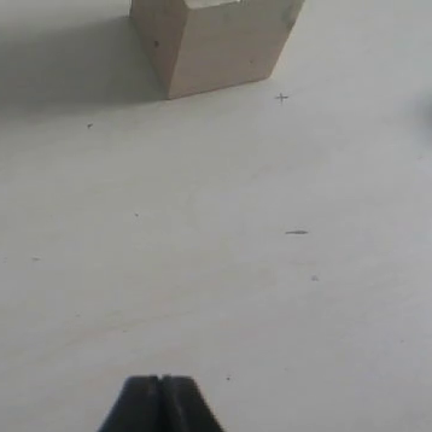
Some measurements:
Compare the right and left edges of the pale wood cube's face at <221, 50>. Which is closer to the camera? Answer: Left
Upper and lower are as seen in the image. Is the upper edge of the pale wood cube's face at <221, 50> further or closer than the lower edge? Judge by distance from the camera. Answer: Closer
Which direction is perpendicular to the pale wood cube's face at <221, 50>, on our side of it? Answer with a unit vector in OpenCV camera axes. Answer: x=0.36, y=0.85, z=-0.38
